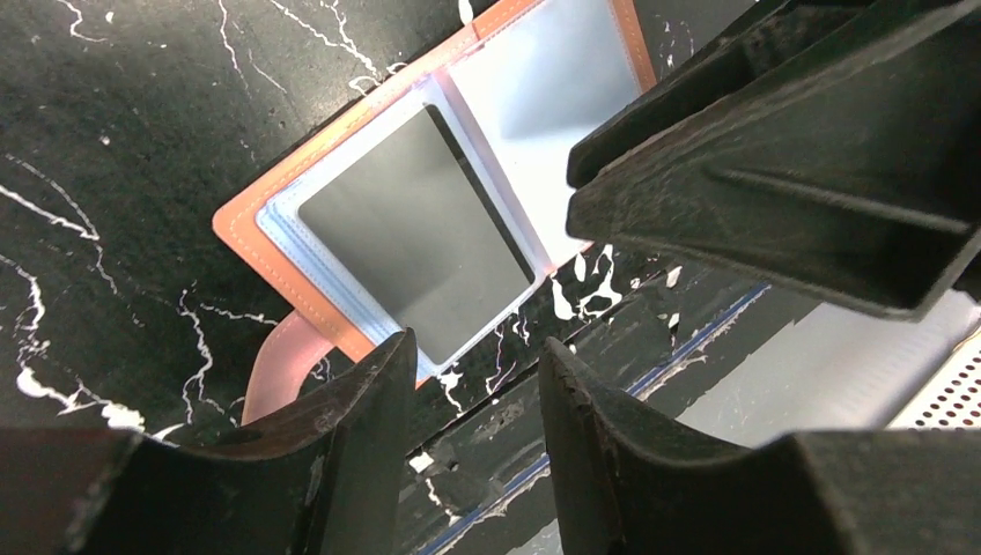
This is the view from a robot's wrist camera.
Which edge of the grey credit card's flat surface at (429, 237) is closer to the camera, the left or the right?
Left

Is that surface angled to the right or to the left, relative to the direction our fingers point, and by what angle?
Right by 32 deg

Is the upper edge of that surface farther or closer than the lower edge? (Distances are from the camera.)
Closer

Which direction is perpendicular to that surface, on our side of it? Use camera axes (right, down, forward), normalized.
(0.51, 0.40, -0.76)

